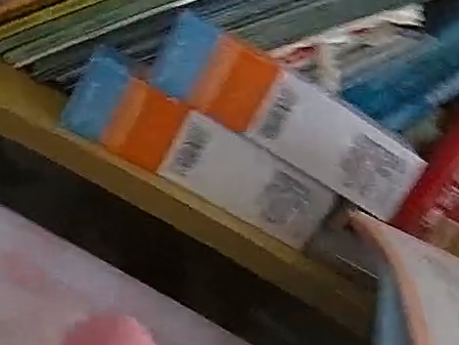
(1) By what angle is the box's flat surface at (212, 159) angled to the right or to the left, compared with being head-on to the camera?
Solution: Right by 3°
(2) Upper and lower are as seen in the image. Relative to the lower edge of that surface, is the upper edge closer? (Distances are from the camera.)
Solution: Yes
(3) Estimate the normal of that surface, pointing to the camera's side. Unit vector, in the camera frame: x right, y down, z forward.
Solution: x=0.07, y=0.23, z=-0.97
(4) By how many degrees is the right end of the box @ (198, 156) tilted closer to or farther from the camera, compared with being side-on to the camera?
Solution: Farther by 7°
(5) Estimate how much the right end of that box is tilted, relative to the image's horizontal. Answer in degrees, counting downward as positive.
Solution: 28
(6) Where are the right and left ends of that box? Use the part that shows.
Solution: (321, 226) and (72, 90)
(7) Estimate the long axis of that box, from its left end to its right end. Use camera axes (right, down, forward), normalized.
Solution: x=0.87, y=0.47, z=0.17
